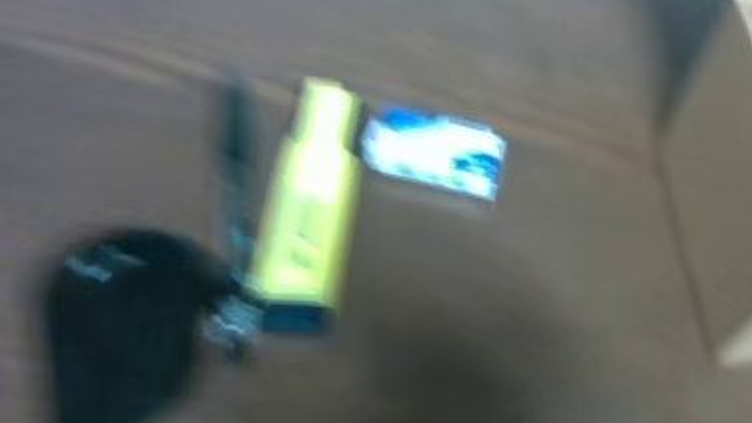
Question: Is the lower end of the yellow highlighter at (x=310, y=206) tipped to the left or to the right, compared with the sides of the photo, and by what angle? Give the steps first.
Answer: Ends: lower (x=287, y=333); upper (x=333, y=82)
Result: 10 degrees to the left

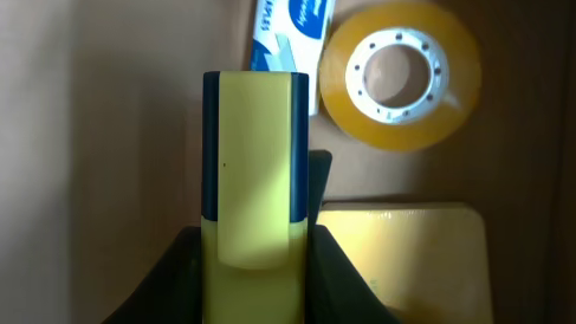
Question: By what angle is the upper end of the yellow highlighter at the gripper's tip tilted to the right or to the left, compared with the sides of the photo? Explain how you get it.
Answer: Ends: upper (x=254, y=72); lower (x=255, y=323)
Result: 0 degrees

